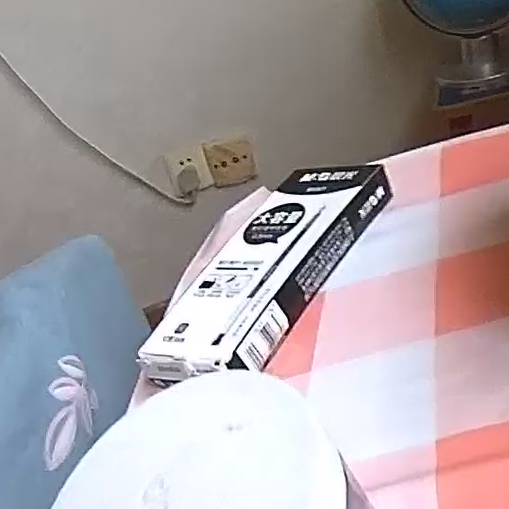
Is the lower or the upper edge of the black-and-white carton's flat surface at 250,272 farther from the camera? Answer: the upper edge
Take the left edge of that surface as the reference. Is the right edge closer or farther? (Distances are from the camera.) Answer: closer
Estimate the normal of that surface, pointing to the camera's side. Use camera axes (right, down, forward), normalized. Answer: (-0.39, -0.81, -0.45)
